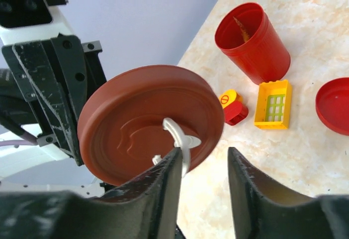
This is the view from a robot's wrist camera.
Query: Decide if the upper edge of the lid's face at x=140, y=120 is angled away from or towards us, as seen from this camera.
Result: Towards us
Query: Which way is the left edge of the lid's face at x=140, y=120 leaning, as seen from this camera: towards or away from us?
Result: Towards us
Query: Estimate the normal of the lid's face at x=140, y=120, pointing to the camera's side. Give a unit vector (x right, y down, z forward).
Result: [0.30, 0.56, -0.77]
